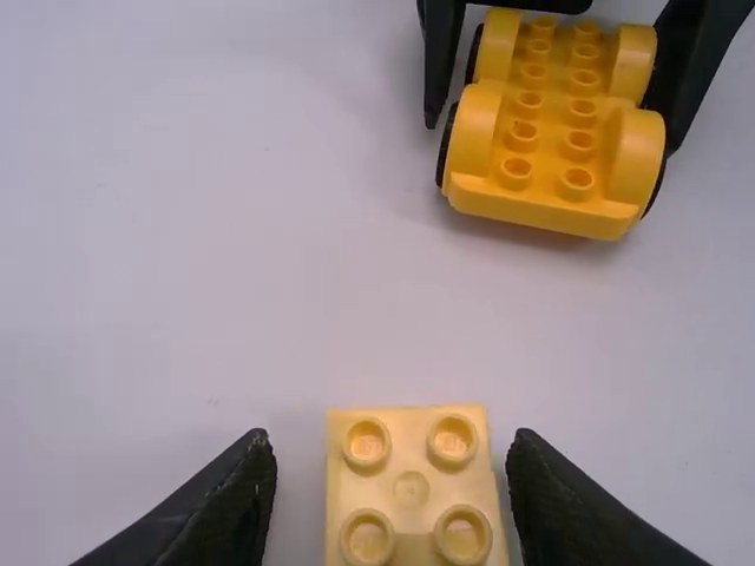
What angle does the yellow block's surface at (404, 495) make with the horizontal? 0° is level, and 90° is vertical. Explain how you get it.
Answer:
Normal (right, down, forward): [-0.04, -0.53, -0.85]
Up: [-0.02, -0.56, -0.83]
Result: 2°
